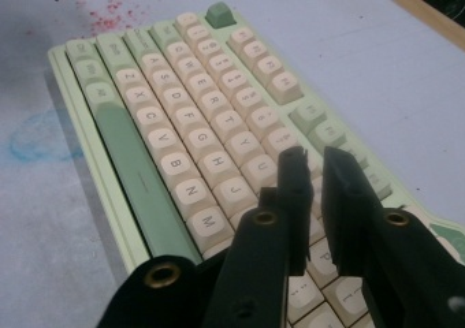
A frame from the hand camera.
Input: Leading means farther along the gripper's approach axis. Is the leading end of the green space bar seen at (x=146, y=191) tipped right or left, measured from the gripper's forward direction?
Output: left
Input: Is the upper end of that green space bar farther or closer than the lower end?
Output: farther
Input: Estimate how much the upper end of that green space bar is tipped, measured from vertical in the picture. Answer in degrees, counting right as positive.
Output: -24
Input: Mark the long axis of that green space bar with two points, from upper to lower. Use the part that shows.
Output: (x=108, y=106) and (x=182, y=271)
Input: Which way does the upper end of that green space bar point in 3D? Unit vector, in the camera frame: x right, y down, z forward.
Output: [-0.46, -0.72, 0.52]
